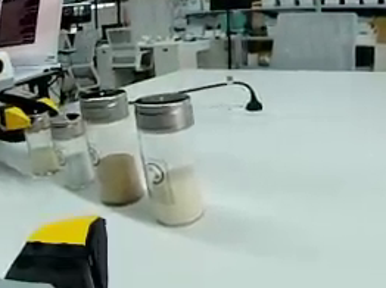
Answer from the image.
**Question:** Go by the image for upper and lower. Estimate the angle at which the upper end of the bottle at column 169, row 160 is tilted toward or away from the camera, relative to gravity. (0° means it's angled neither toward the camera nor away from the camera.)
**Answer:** away by 2 degrees

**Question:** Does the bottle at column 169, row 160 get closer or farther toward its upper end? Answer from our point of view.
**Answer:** closer

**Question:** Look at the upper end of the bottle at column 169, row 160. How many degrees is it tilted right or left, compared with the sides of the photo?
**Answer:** left by 10 degrees

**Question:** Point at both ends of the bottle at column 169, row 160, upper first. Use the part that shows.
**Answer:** column 159, row 94 and column 182, row 225

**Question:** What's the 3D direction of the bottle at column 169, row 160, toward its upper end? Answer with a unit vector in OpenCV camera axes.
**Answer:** (-0.12, -0.94, -0.33)

